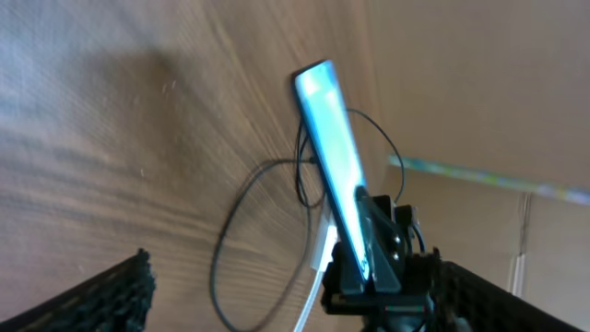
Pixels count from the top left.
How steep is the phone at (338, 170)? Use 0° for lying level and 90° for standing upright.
16 degrees
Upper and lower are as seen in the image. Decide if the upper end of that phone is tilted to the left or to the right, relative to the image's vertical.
left
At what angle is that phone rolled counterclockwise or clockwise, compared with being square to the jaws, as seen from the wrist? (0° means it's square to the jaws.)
15 degrees CCW
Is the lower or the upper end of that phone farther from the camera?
lower
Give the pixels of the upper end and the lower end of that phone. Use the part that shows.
(313, 63) and (363, 281)
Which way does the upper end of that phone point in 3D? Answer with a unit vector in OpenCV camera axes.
x=-0.25, y=-0.94, z=-0.24
